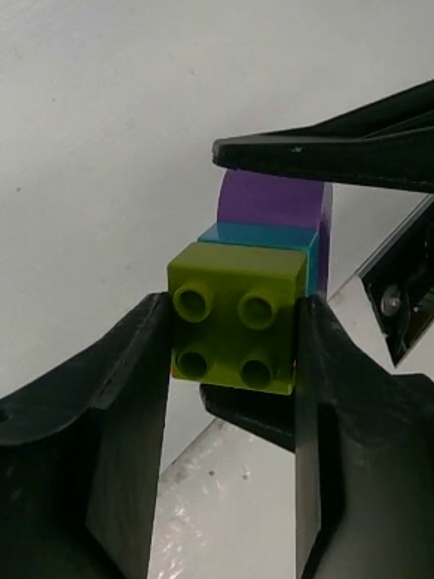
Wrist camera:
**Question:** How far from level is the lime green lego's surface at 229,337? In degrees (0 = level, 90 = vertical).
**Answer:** 50°

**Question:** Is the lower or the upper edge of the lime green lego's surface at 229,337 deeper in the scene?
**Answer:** Lower

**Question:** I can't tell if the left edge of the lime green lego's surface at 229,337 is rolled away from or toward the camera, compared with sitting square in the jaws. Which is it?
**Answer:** Away

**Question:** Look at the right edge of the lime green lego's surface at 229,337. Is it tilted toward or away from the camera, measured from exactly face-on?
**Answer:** Toward

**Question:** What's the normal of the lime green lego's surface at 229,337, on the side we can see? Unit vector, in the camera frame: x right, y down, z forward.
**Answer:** [-0.24, 0.32, -0.91]

